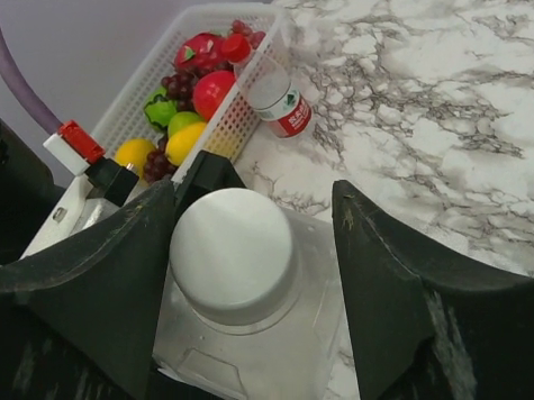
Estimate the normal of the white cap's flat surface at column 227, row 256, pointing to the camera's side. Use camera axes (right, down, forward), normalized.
[-0.13, -0.36, -0.92]
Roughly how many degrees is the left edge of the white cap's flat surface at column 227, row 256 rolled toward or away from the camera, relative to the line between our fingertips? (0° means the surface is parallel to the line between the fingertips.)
7 deg away
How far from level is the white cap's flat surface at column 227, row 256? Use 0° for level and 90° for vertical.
25 deg
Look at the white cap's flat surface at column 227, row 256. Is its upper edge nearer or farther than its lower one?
farther
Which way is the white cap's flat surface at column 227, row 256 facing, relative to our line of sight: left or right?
left
